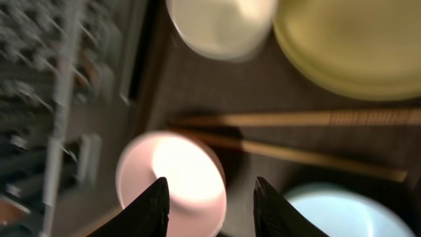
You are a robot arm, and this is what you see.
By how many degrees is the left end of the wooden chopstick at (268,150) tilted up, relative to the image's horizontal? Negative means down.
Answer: 11
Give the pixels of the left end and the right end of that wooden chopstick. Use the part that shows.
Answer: (166,130) and (407,177)
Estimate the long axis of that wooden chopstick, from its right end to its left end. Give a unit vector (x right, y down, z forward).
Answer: (-0.95, -0.16, 0.27)
